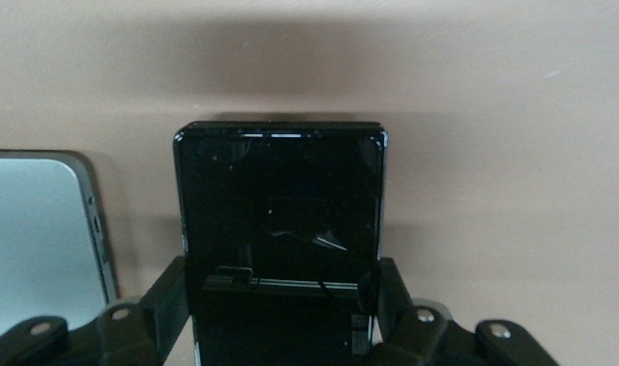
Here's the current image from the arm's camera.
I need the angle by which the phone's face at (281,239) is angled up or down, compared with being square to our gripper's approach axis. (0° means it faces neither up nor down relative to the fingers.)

Down by 7°.

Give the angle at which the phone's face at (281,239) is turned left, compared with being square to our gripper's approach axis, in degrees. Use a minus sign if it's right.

3

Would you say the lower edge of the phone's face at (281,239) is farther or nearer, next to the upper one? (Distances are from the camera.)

Farther.

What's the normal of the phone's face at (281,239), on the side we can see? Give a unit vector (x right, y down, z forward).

x=-0.04, y=0.36, z=-0.93

